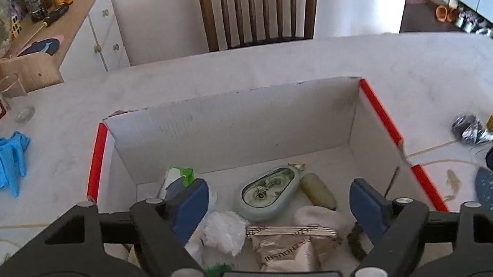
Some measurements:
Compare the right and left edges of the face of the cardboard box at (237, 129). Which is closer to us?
Left.
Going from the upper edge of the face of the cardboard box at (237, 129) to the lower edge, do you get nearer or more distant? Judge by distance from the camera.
More distant.
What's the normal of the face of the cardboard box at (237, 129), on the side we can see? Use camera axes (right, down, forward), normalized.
(0.16, 0.67, -0.72)
